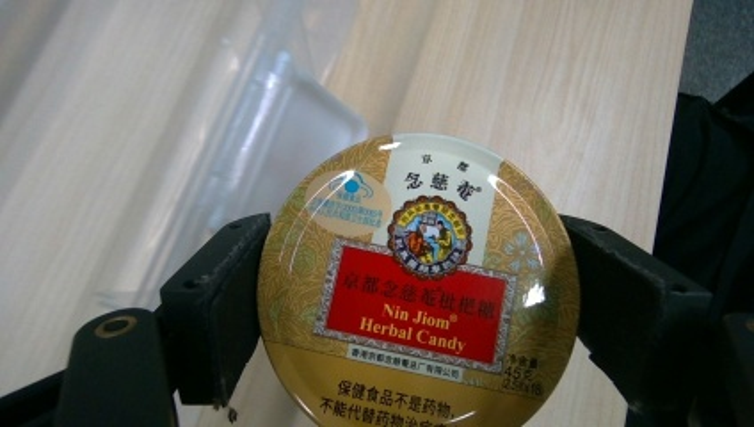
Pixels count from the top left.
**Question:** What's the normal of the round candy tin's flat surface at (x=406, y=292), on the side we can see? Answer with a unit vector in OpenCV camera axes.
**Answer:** (-0.02, -0.09, -1.00)

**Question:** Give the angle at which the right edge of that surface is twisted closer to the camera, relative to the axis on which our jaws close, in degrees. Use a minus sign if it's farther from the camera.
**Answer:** 1

